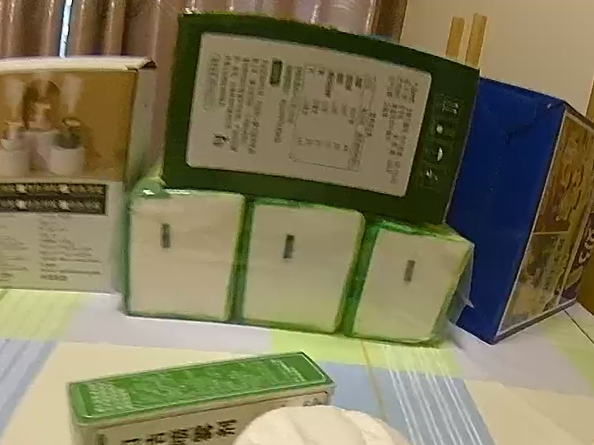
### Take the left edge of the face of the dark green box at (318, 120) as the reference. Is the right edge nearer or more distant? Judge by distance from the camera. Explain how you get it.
Normal (right, down, forward): [0.12, 0.27, -0.96]
Result: more distant

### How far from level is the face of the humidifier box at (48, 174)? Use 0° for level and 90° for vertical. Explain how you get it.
Normal (right, down, forward): [0.12, 0.27, -0.96]
Up: [0.18, -0.94, -0.28]
Result: 88 deg

